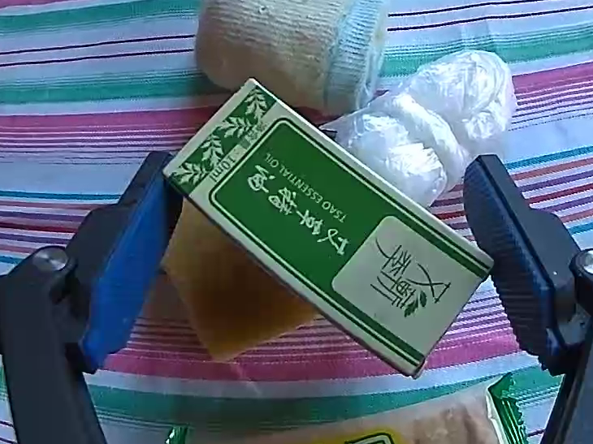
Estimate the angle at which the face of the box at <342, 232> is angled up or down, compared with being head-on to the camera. up by 8 degrees
